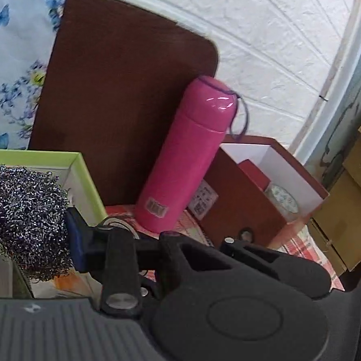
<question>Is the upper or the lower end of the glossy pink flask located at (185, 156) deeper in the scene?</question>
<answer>lower</answer>
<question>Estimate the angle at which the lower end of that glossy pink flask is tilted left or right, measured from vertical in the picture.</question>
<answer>left by 25 deg</answer>
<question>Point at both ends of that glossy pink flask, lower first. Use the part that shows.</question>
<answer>(147, 230) and (217, 79)</answer>
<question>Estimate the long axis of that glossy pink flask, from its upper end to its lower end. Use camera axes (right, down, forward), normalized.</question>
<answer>[-0.41, 0.79, 0.46]</answer>
